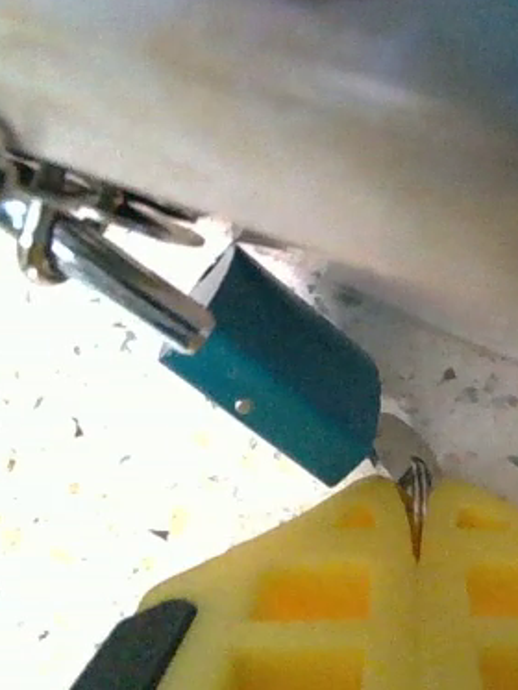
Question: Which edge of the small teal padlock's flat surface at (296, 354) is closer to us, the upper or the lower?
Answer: the lower edge

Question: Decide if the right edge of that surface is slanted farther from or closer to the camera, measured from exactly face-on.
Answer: farther from the camera

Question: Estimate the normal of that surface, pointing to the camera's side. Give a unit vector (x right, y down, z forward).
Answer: x=0.54, y=-0.47, z=-0.70

